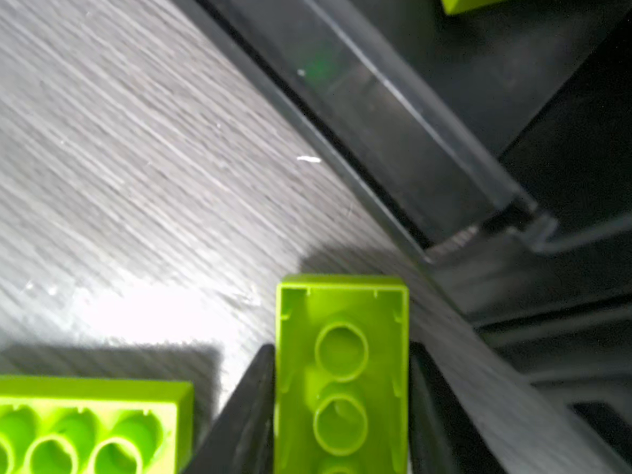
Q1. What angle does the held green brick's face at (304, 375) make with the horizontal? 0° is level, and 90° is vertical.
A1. 7 degrees

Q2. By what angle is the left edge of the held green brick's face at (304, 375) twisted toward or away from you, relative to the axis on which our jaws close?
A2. 2 degrees away

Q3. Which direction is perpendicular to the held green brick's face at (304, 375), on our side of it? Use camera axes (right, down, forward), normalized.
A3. [-0.10, 0.04, -0.99]

